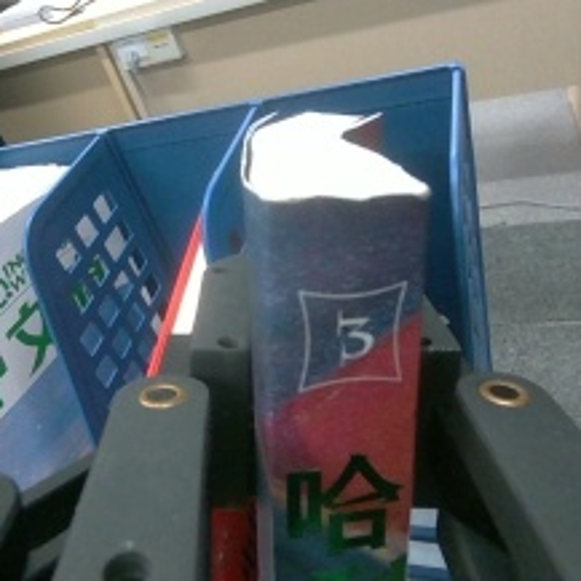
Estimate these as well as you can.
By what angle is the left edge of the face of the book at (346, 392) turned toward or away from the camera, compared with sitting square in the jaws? 3° toward the camera
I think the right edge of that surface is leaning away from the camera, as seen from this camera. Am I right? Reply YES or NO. YES
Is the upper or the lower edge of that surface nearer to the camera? the upper edge
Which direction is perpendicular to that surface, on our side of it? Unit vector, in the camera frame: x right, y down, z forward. x=0.12, y=0.34, z=-0.93
